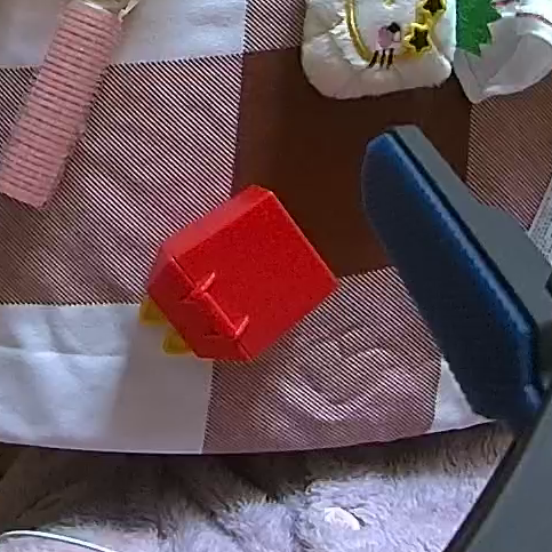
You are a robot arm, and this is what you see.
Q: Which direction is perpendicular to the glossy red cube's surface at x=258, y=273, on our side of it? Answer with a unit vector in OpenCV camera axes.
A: (0.34, 0.20, -0.92)
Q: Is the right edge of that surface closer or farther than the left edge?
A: Farther
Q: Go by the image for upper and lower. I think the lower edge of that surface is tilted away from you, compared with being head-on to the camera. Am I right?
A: Yes
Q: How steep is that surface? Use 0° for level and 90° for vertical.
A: 10°
